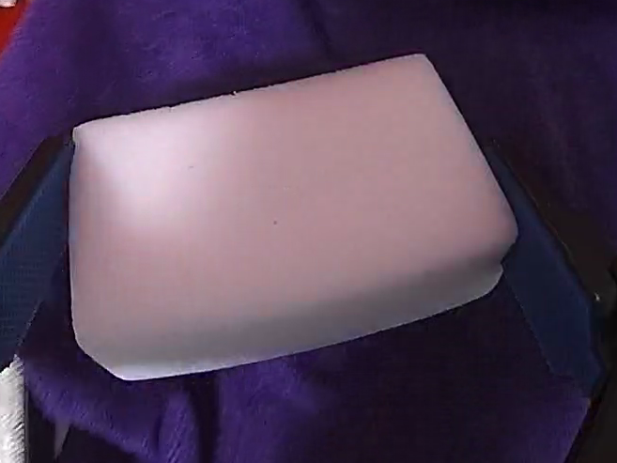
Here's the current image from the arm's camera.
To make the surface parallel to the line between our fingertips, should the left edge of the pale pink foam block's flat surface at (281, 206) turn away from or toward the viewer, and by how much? turn it 5 degrees toward the viewer
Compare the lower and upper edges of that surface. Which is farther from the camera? upper
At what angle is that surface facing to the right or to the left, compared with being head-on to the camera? 4 degrees left
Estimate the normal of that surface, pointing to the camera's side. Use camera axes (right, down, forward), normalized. x=-0.03, y=-0.38, z=-0.93
